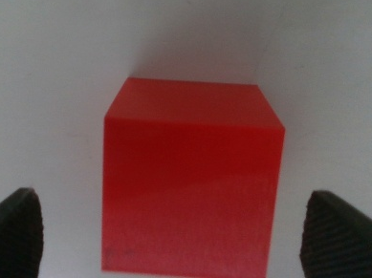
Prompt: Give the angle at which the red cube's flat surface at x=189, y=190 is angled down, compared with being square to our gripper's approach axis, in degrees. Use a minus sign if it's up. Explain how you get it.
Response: Normal (right, down, forward): [0.00, 0.34, -0.94]
Fingers: [-0.07, -0.42, 0.91]
Result: -5

